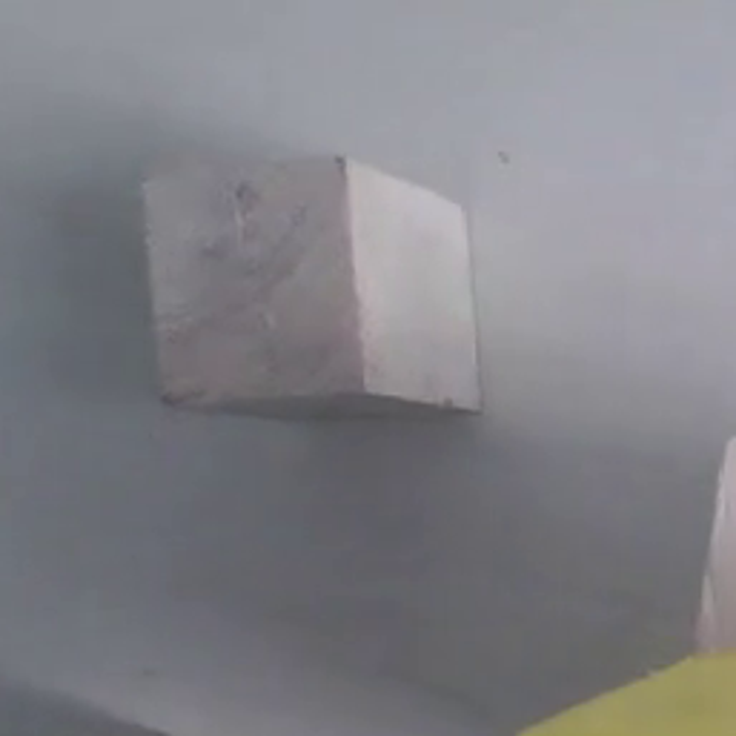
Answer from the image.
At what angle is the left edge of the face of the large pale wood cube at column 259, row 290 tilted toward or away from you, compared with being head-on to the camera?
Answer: 35 degrees away from me.
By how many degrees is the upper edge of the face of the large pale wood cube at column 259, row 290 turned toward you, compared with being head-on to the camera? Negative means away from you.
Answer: -8
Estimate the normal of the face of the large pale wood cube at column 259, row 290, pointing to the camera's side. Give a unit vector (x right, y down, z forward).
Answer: x=-0.52, y=-0.07, z=-0.85
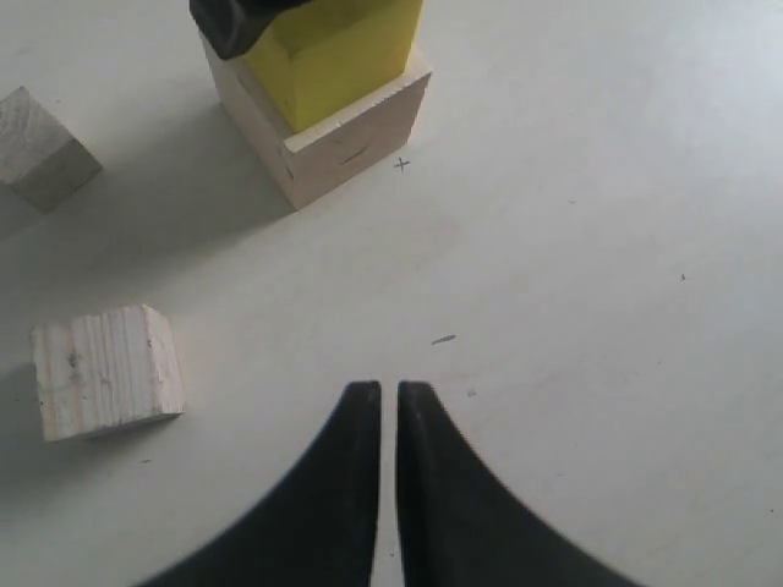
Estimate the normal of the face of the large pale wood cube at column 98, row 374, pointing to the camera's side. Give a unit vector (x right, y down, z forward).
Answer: x=0.12, y=-0.22, z=-0.97
